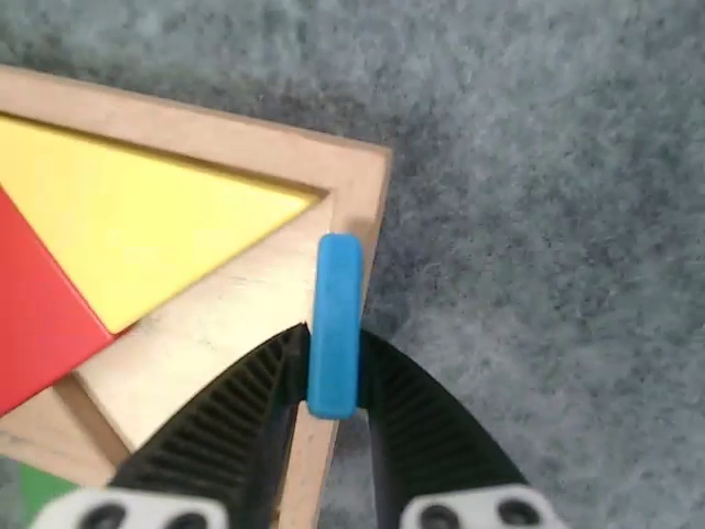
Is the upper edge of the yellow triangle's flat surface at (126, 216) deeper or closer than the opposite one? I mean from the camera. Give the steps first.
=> Normal (right, down, forward): x=-0.11, y=0.33, z=-0.94
Result: Closer.
